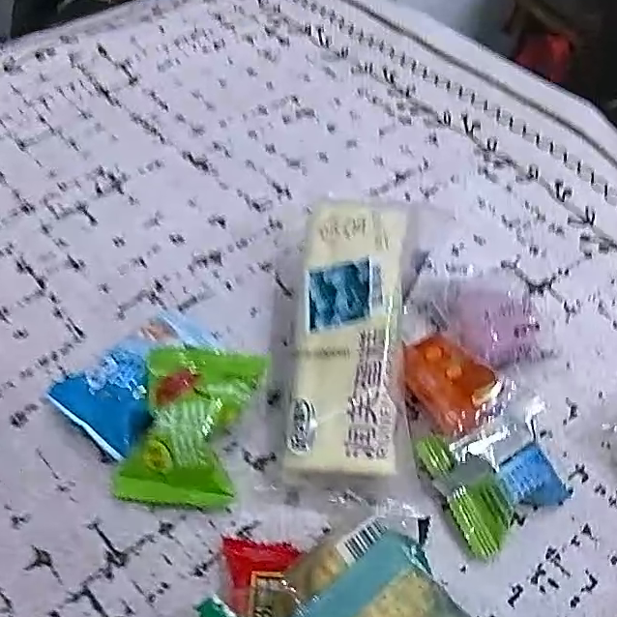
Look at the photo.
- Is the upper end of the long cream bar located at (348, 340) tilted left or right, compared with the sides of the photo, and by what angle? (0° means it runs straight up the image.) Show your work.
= Ends: upper (356, 203); lower (341, 477)
Result: 3° right
